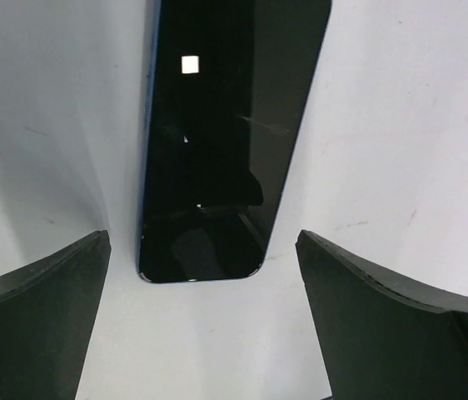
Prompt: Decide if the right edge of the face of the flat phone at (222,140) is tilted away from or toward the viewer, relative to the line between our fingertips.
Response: away

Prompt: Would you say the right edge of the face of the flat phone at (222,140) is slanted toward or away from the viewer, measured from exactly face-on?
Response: away

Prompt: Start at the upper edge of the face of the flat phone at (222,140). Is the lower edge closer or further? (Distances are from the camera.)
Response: further

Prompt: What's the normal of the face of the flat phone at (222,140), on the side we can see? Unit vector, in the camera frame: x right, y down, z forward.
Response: [0.33, 0.41, -0.85]

